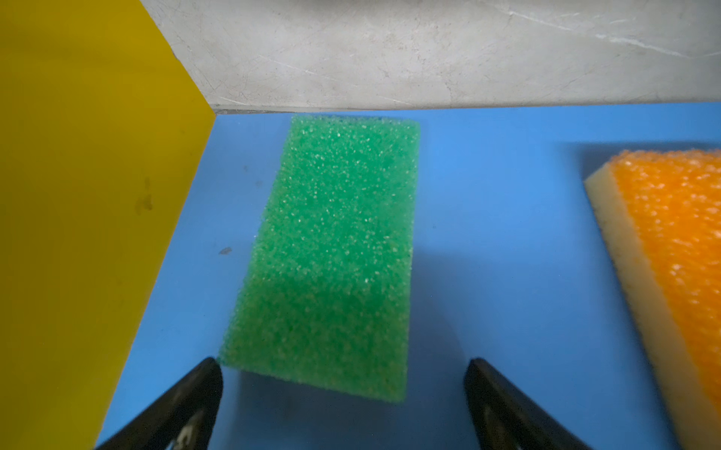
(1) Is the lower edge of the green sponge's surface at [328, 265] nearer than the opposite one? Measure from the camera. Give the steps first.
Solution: Normal (right, down, forward): [-0.06, -0.42, -0.91]
Result: yes
